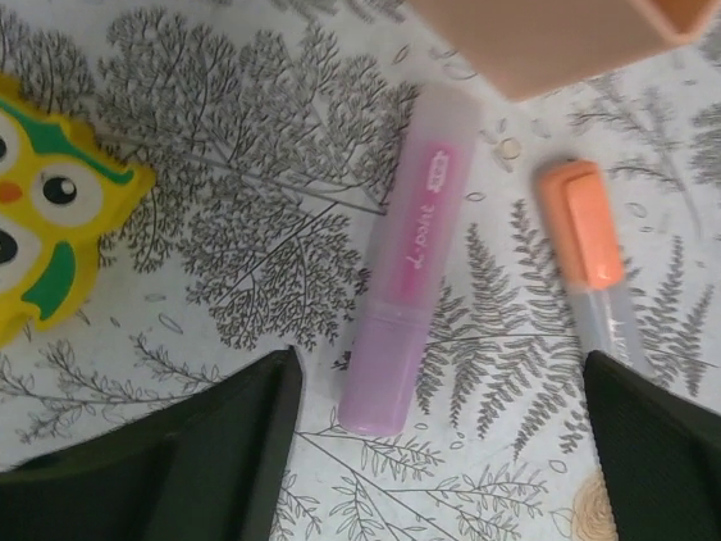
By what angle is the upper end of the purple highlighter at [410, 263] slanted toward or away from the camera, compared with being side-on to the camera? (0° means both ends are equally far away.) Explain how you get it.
Ends: upper [454, 88]; lower [368, 435]
Axis, lower to upper (right, down, forward): [0.24, -0.97, -0.05]
Result: 1° toward the camera
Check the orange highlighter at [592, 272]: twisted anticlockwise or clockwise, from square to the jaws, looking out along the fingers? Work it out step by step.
Ends: upper [559, 165]; lower [626, 383]
Axis, lower to upper (right, down, forward): [-0.40, -0.89, -0.21]
Fingers: [0.10, -0.75, 0.66]
Result: anticlockwise
